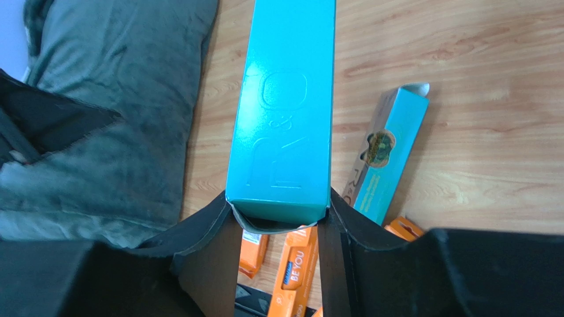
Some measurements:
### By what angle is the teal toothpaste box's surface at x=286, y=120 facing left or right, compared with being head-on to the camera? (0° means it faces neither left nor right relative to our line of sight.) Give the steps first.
Normal (right, down, forward): (-0.12, -0.30, -0.95)
Result: left by 7 deg

